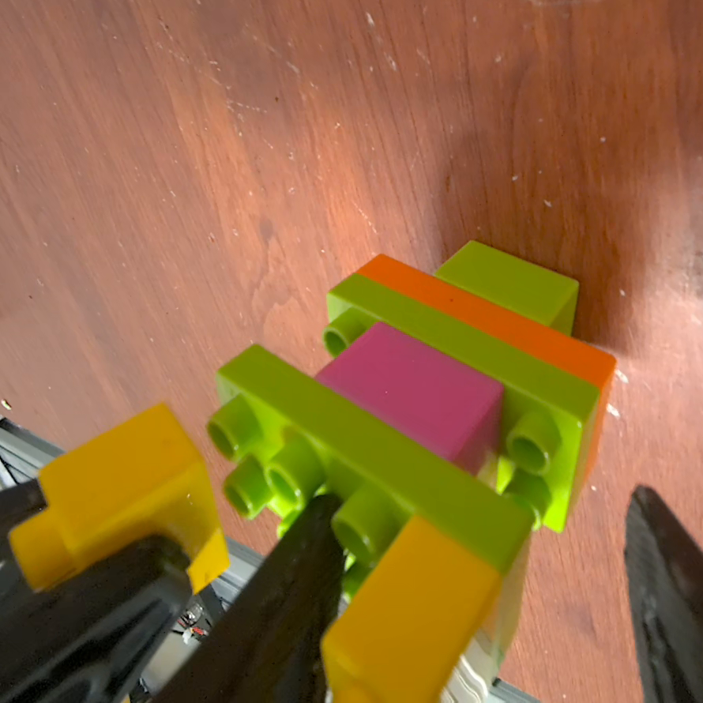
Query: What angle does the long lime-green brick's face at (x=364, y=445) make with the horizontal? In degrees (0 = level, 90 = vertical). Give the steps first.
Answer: Normal (right, down, forward): x=-0.13, y=-0.69, z=-0.71
Up: x=-0.64, y=0.56, z=-0.53
Result: 86 degrees
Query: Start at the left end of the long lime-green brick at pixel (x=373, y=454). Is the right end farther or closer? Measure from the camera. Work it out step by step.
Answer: Ends: right (x=524, y=544); left (x=223, y=364)
Axis, left to right (right, down, forward): x=0.75, y=0.38, z=-0.54
Result: closer
